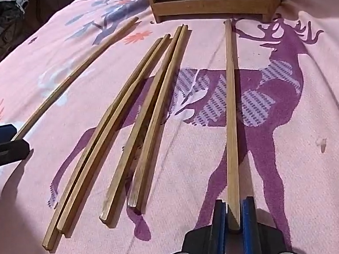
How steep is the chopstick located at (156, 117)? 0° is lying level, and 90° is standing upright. 0°.
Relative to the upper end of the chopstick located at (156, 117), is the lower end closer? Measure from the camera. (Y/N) Y
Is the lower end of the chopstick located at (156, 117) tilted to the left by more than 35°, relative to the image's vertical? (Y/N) N
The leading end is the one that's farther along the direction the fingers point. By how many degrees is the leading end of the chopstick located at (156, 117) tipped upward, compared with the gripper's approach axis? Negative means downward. 37
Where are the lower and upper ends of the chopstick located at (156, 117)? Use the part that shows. (132, 210) and (187, 26)
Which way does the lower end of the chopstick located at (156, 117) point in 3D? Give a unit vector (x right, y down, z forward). (-0.19, 0.76, -0.62)
